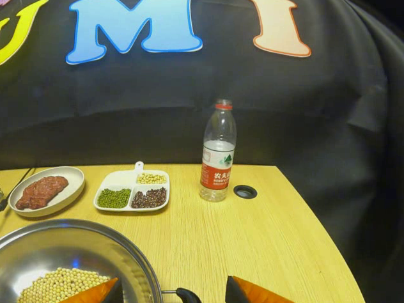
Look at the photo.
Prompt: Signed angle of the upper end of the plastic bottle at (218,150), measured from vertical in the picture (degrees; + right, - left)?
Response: 6

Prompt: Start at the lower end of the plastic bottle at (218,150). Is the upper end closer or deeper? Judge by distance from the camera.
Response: closer

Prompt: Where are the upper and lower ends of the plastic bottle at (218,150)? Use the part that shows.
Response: (222,99) and (212,201)

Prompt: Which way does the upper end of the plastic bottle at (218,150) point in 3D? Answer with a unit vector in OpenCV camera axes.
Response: x=0.07, y=-0.98, z=-0.19

